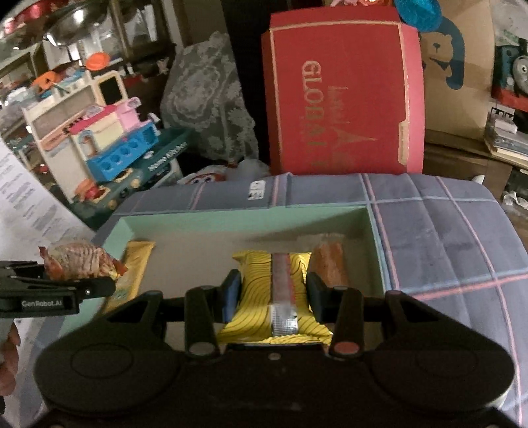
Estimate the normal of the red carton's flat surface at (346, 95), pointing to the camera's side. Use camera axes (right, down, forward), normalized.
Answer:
x=-0.36, y=0.41, z=-0.84
